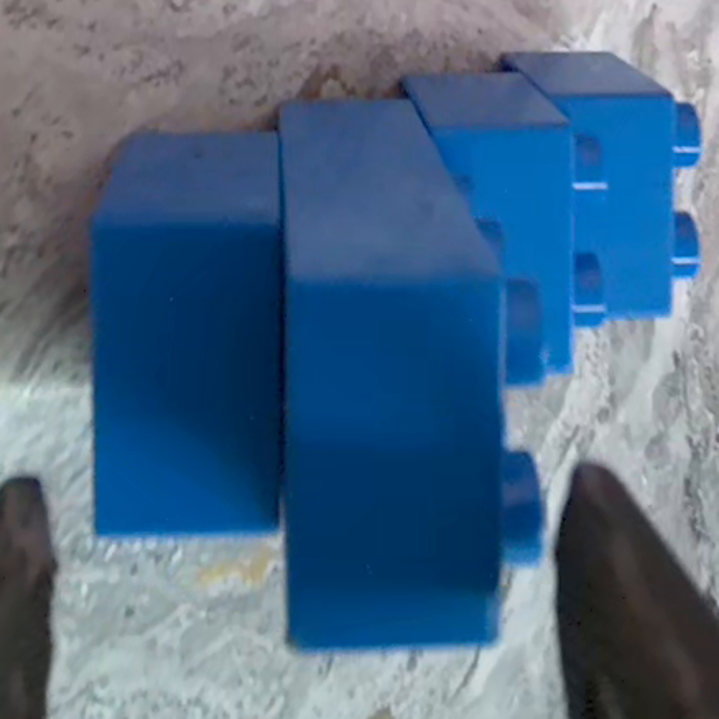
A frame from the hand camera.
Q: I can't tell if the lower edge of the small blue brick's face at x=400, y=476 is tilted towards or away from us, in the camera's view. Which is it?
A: Away
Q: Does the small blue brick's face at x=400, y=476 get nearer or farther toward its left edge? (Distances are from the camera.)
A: Nearer
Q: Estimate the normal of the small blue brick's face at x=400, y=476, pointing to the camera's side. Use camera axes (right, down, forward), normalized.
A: [0.10, 0.39, -0.92]
